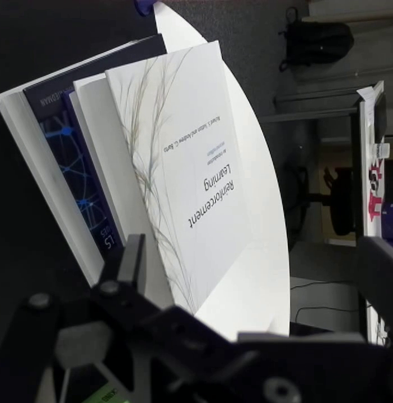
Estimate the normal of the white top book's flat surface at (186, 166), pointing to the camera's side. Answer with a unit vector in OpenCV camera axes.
x=0.85, y=0.01, z=-0.52

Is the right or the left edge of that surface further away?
The right edge

